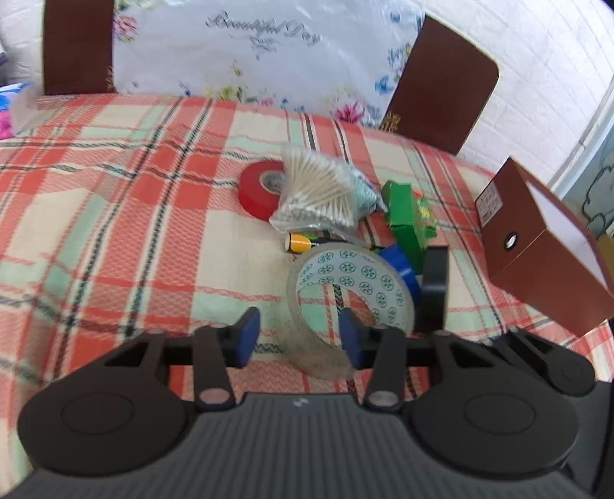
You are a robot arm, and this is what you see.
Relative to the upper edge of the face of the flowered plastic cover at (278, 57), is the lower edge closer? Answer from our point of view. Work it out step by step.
Normal (right, down, forward): (0.13, 0.77, -0.63)
Result: No.

